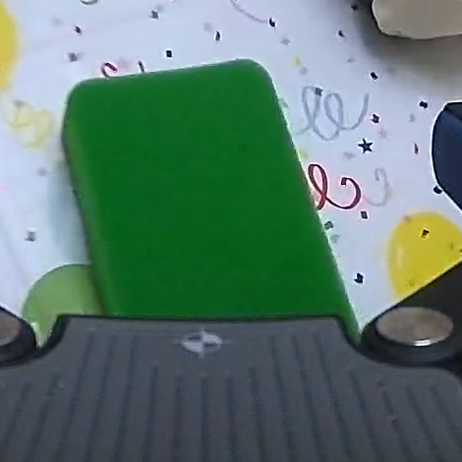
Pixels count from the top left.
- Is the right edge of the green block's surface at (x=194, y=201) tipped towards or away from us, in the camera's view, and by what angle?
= 11 deg away
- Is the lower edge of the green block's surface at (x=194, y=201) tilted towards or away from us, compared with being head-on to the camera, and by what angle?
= 16 deg towards
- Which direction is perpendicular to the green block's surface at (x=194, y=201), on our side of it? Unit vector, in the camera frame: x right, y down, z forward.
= (0.23, -0.24, -0.94)
